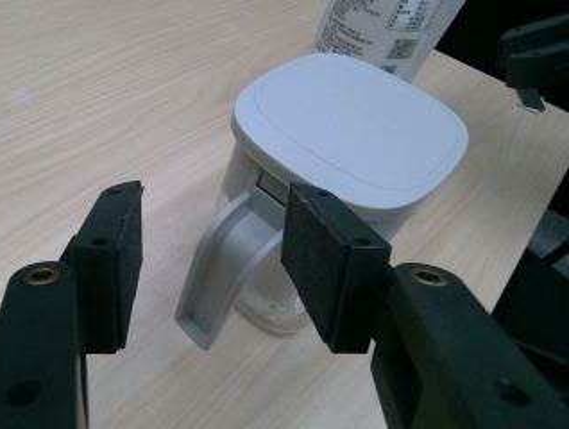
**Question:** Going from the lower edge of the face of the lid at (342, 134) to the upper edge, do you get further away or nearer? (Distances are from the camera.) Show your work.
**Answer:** Normal (right, down, forward): [0.30, -0.61, -0.73]
Result: Further away.

